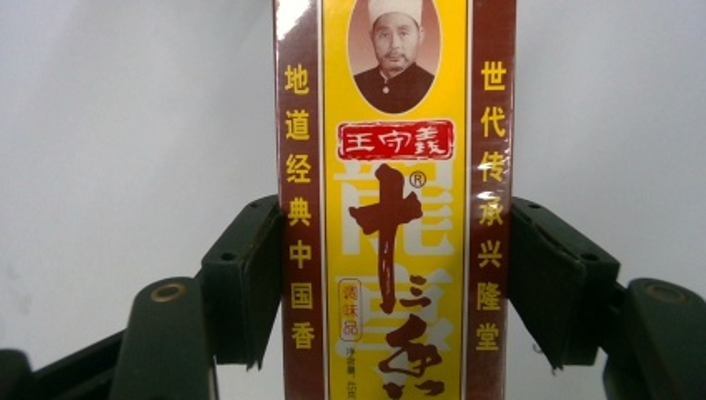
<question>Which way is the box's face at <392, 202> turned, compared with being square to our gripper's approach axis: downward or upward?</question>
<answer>Upward</answer>
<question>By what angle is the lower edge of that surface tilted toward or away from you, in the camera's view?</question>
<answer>Away from me by 5°</answer>
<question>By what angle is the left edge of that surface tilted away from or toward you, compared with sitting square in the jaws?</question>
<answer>Away from me by 3°</answer>
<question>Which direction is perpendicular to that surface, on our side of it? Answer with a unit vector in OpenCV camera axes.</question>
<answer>[-0.05, 0.09, -0.99]</answer>
